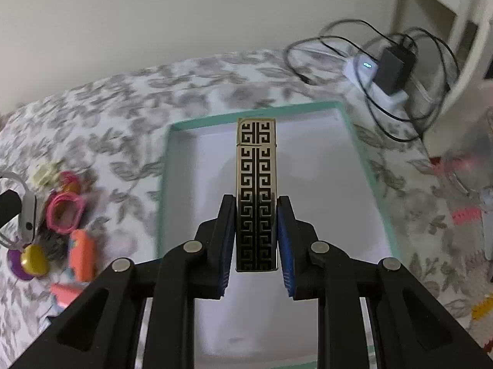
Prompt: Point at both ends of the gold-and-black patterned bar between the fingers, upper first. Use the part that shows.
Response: column 258, row 118 and column 255, row 271

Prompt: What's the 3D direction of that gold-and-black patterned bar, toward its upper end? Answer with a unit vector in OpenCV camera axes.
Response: [0.03, -1.00, 0.09]

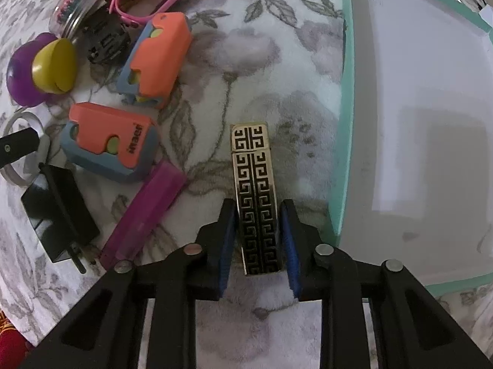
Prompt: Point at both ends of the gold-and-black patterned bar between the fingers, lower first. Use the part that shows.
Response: column 262, row 274 and column 248, row 122

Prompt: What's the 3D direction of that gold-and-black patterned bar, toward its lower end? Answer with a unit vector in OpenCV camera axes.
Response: [0.09, 0.99, -0.09]

